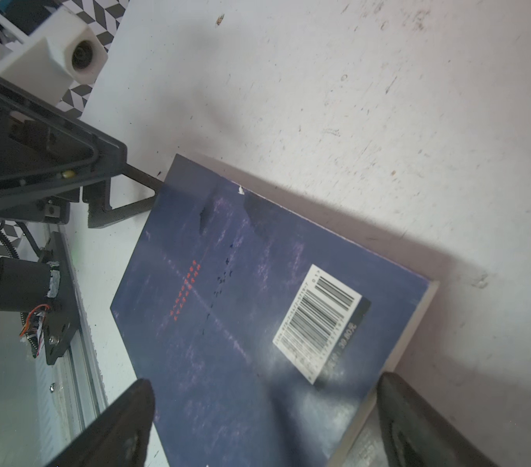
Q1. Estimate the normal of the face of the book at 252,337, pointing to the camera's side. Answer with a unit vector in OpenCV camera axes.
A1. (-0.57, -0.25, -0.78)

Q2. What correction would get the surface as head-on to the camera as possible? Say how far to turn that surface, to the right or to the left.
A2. Turn it right by 38°.

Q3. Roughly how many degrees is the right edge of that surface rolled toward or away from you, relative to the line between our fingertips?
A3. Toward by 40°.

